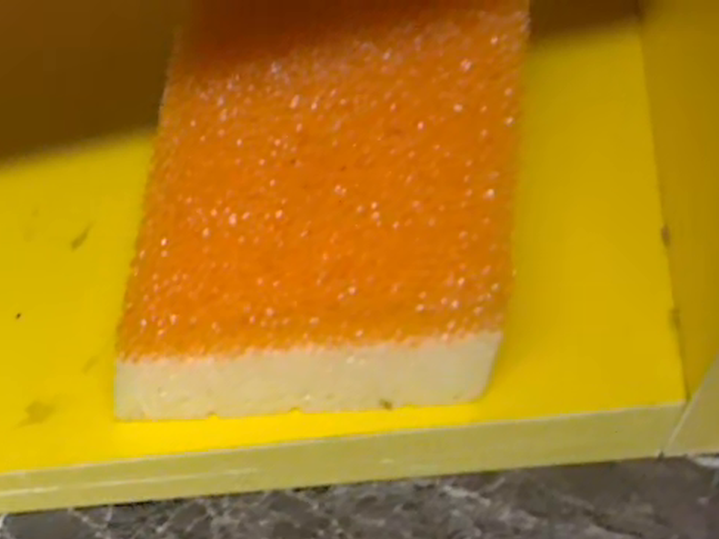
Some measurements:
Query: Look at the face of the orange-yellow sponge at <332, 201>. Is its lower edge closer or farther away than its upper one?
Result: Closer.
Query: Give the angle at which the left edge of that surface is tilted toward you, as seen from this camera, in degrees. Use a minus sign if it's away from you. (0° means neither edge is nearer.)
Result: 3
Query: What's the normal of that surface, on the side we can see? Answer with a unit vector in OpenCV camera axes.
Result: [0.06, -0.77, -0.64]
